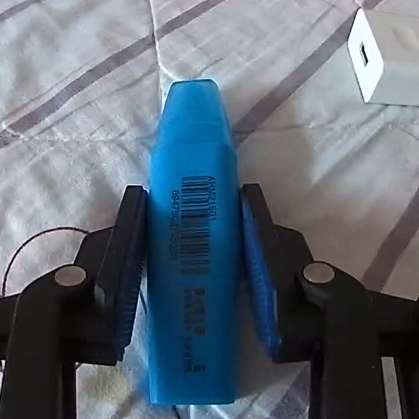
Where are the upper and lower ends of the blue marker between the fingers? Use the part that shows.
column 193, row 79 and column 195, row 405
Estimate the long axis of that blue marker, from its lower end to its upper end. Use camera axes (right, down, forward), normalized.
x=-0.03, y=-0.94, z=0.33
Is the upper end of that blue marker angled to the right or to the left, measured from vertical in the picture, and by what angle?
0 degrees
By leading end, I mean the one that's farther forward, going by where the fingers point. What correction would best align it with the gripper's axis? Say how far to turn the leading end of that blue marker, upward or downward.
Turn it downward by 39 degrees
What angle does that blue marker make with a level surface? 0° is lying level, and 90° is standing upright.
8 degrees
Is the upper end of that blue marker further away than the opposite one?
Yes
